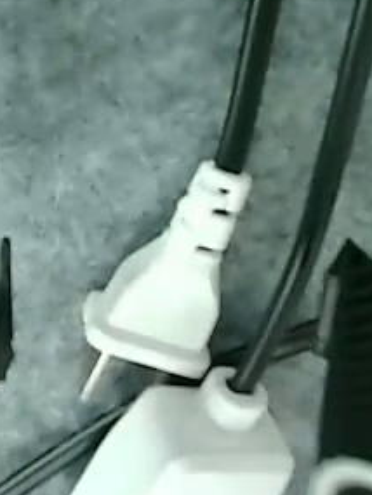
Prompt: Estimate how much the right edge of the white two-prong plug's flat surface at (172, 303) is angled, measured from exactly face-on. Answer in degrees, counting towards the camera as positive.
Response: -4

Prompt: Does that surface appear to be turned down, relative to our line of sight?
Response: yes

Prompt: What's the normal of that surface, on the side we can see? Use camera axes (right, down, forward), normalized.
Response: (0.08, 0.44, -0.89)

